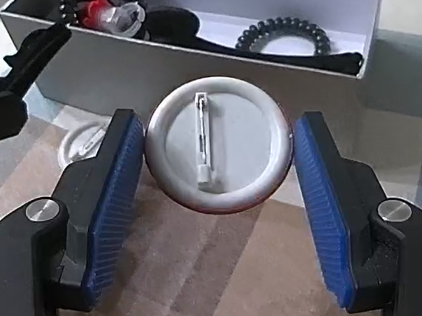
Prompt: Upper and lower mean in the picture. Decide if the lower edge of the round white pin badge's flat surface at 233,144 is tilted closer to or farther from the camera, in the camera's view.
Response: closer to the camera

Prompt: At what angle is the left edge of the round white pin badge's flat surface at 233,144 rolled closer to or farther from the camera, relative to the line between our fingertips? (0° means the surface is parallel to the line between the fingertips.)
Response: 0 degrees

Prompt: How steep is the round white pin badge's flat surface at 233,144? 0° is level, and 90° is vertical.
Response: 15 degrees

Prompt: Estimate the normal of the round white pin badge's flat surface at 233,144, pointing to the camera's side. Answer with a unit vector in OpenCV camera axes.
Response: x=-0.01, y=-0.34, z=-0.94

